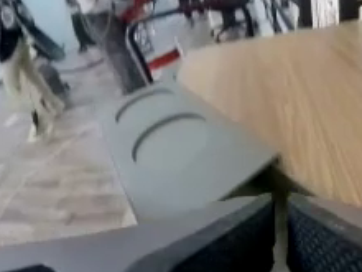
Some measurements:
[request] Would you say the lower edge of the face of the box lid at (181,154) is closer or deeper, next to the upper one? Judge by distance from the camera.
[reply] Closer
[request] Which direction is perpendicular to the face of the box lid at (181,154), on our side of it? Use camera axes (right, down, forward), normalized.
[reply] x=-0.35, y=-0.74, z=-0.58
